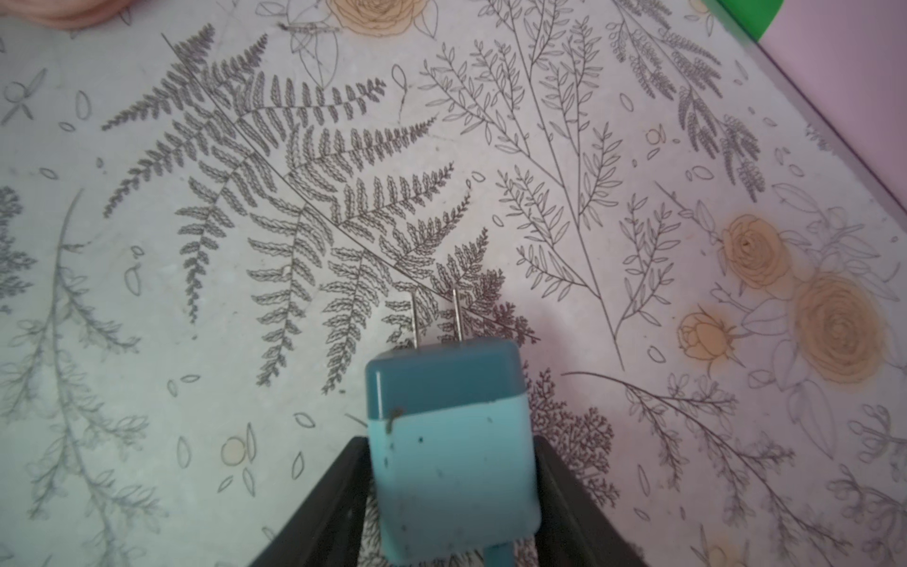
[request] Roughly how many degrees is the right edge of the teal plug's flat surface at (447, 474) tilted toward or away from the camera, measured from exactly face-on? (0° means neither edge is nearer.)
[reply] 6 degrees away
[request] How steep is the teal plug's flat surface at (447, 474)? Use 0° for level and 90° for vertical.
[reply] 4 degrees
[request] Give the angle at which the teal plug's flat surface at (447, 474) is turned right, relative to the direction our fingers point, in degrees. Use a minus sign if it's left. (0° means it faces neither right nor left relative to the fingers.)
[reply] 6
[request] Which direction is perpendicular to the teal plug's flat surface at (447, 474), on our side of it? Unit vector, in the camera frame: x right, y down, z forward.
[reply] [0.12, -0.07, -0.99]
